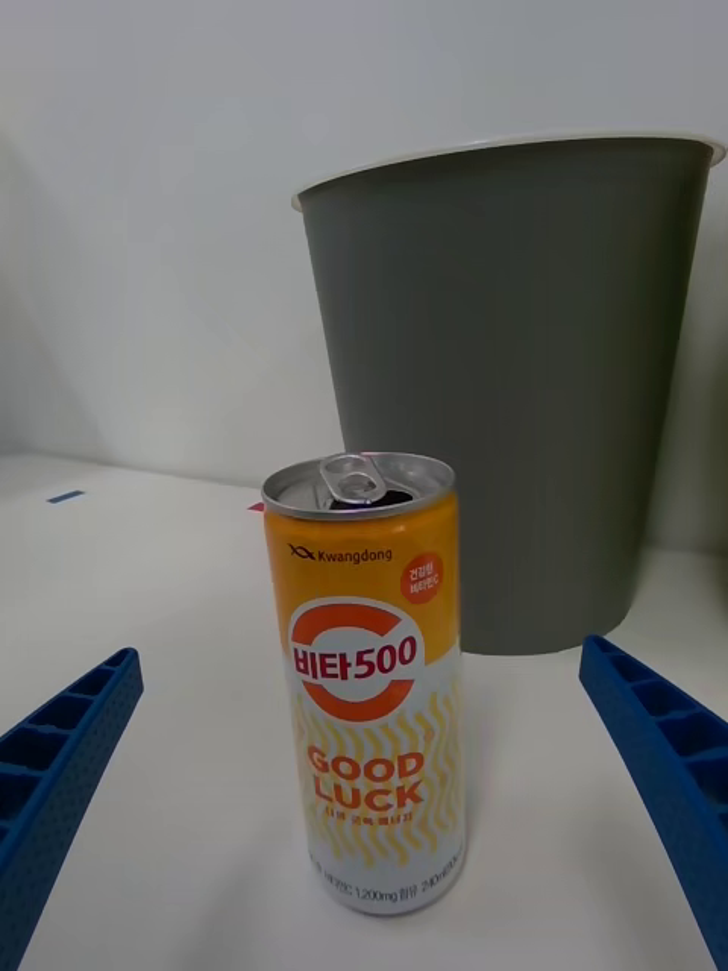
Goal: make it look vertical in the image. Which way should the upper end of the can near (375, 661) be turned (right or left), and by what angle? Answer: Turn it 3 degrees right
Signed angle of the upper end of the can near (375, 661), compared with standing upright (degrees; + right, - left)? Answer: 2
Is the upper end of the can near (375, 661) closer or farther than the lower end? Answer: Closer
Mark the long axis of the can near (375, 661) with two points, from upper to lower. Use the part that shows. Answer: (363, 453) and (389, 914)
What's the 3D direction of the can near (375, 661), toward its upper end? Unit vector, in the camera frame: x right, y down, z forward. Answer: x=-0.05, y=-0.96, z=-0.28
